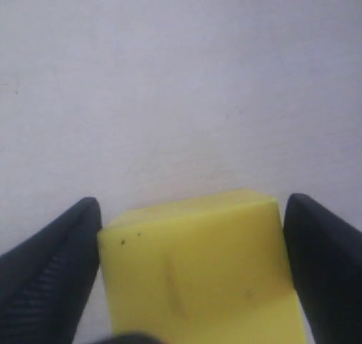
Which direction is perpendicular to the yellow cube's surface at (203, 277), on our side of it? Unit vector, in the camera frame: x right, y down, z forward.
[0.00, -0.09, -1.00]

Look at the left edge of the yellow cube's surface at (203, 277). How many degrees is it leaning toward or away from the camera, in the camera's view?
3° toward the camera

